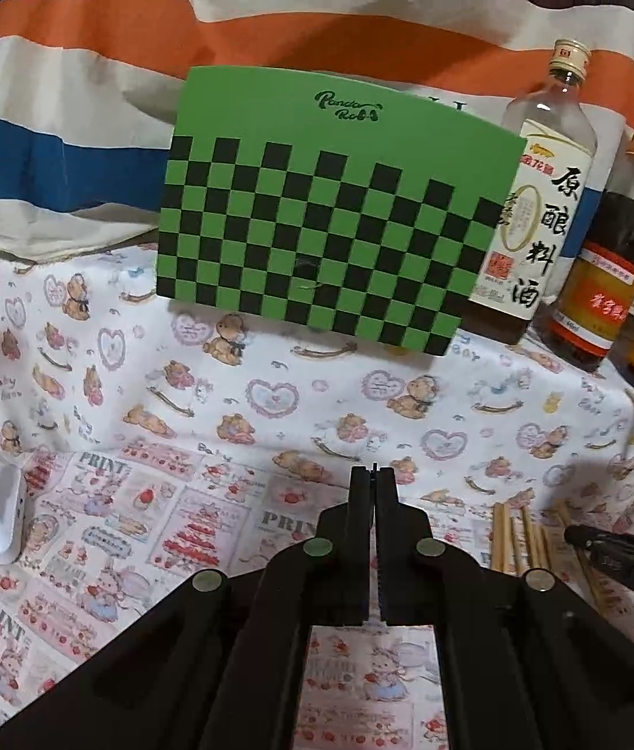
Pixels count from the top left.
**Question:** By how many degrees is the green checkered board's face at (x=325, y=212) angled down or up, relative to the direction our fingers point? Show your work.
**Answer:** Normal (right, down, forward): (-0.10, 0.55, -0.83)
Fingers: (0.12, -0.24, 0.96)
Result: Down by 19 deg.

